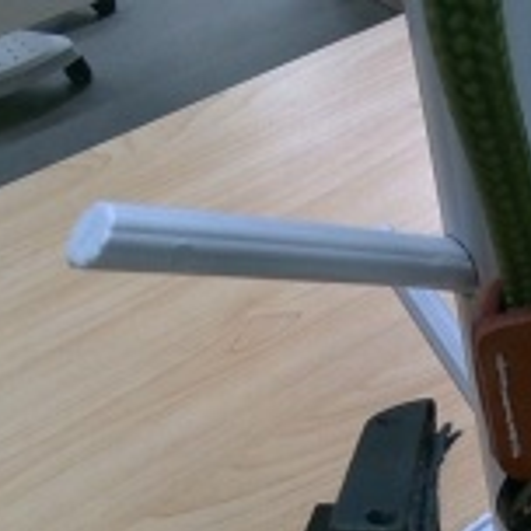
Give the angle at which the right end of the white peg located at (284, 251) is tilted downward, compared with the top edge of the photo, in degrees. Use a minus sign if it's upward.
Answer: 5
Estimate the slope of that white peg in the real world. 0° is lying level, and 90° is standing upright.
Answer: 36°
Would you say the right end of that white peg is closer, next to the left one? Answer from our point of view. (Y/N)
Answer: N
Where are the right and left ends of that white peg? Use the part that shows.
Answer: (477, 267) and (67, 234)
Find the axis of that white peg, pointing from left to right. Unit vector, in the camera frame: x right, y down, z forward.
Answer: [0.81, 0.03, 0.59]
